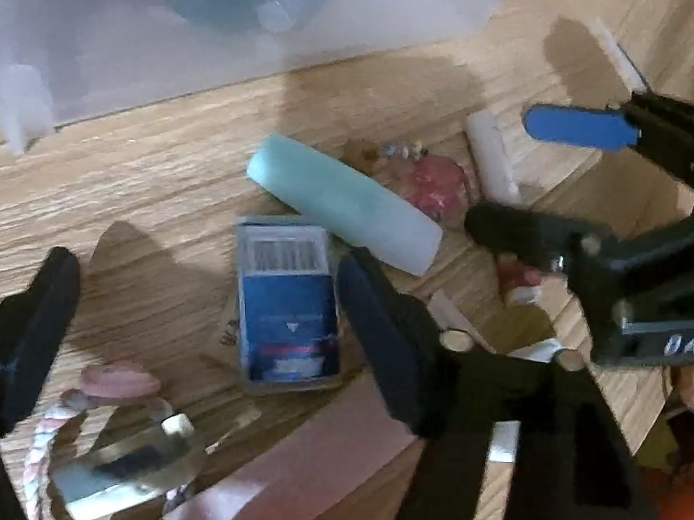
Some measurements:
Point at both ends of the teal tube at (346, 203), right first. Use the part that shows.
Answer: (436, 255) and (255, 150)
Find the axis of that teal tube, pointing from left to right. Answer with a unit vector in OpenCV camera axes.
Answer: [0.86, 0.51, 0.09]
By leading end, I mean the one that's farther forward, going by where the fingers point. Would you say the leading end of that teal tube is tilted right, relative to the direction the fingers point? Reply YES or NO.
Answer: NO
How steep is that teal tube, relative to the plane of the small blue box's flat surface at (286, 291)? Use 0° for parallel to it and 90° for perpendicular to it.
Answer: 0 deg.
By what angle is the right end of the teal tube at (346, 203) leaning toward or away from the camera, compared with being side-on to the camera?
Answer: 1 deg away.
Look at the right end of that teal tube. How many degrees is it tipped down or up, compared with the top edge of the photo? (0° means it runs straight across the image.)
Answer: 30 deg down.
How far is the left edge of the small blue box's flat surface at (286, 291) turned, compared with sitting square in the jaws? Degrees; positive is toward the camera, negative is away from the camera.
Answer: 1
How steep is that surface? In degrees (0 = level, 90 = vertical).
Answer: 1 deg.
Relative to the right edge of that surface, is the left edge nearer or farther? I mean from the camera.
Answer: Nearer.
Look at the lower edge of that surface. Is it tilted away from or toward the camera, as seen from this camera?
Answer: Toward.
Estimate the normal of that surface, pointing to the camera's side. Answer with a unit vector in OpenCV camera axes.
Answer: [0.31, -0.35, -0.88]
